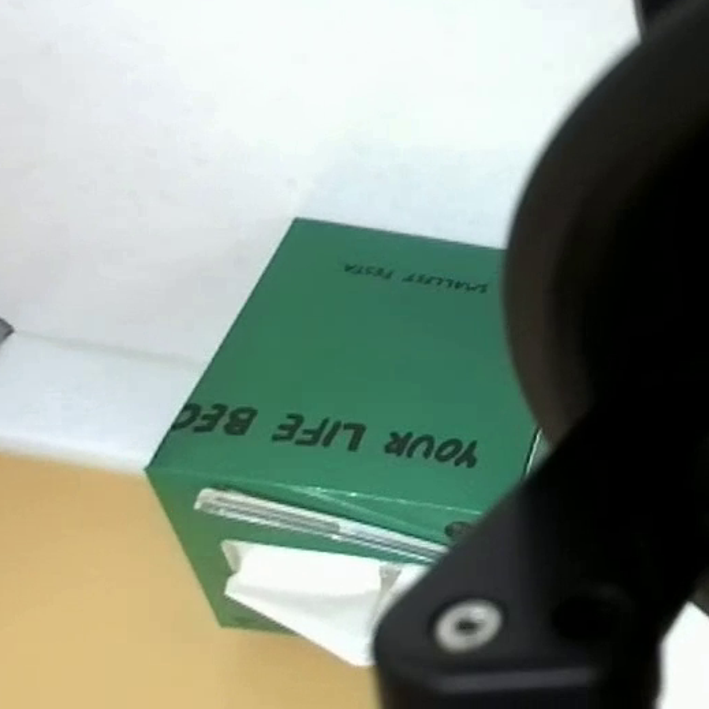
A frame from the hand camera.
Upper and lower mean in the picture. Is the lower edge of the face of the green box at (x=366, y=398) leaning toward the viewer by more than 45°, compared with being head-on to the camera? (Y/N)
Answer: N
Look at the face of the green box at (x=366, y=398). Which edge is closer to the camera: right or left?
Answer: the right edge
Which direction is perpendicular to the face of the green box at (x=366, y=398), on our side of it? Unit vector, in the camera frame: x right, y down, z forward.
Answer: [-0.13, -0.62, -0.77]
